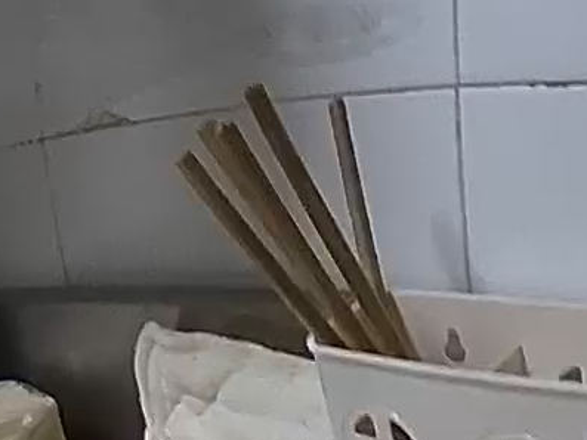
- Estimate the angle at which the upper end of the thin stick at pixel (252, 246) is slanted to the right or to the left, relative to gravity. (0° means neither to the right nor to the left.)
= to the left by 29°
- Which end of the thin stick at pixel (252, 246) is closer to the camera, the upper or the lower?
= the upper end
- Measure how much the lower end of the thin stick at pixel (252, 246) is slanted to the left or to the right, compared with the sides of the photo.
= to the right by 39°
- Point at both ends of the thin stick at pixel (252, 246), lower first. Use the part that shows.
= (326, 335) and (181, 156)
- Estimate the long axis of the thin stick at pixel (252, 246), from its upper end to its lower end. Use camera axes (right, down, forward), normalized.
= [0.62, 0.76, 0.19]
